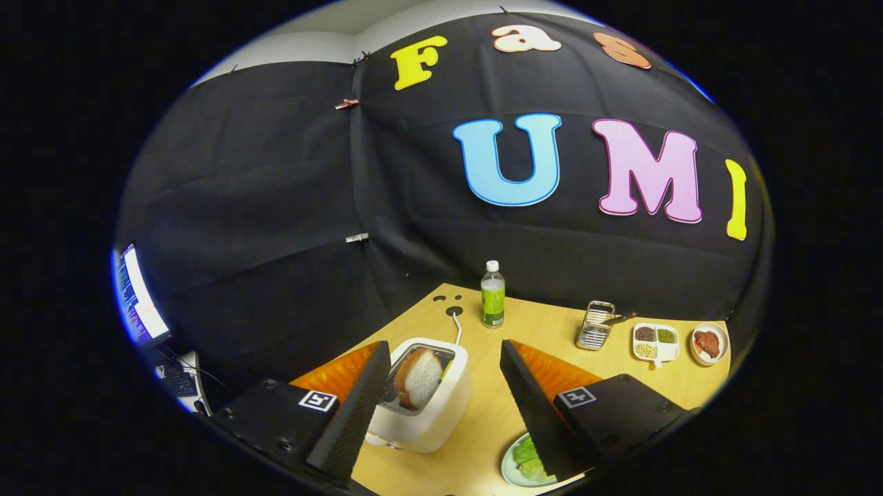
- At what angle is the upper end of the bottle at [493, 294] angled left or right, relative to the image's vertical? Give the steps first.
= Ends: upper [492, 260]; lower [493, 328]
Result: Left by 1°
